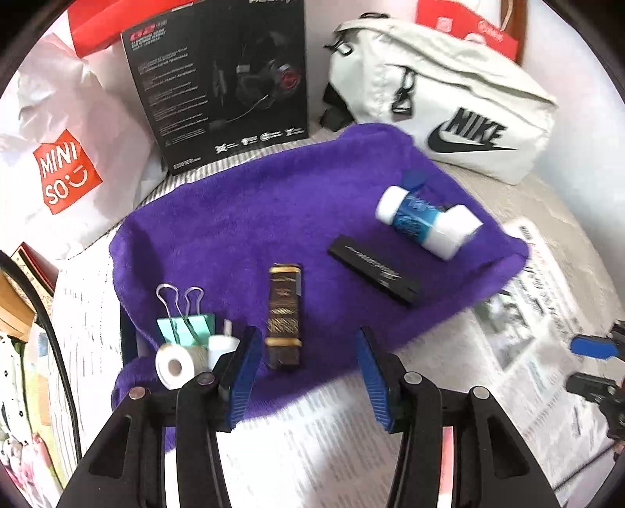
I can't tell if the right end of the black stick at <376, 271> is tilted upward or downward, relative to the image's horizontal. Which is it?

down

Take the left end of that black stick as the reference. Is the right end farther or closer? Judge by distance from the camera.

closer

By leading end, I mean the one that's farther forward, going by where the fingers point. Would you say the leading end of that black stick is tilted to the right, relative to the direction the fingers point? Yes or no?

no

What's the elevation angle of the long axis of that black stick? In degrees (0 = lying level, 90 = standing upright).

2°

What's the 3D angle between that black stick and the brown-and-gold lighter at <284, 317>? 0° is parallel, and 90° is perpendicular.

48°

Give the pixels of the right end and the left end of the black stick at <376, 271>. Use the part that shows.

<419, 302> and <332, 242>

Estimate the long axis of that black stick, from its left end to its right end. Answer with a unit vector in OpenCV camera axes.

x=0.75, y=0.52, z=-0.40

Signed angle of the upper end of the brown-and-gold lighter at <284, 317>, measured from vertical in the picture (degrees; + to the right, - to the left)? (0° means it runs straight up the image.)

2

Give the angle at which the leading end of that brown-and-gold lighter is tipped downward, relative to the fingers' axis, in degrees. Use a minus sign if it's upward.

-43

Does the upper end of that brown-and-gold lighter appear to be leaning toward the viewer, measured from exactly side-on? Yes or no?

no

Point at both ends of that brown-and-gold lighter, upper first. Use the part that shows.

<287, 263> and <283, 370>

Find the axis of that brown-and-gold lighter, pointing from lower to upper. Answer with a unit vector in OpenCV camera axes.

x=-0.01, y=-0.81, z=0.59

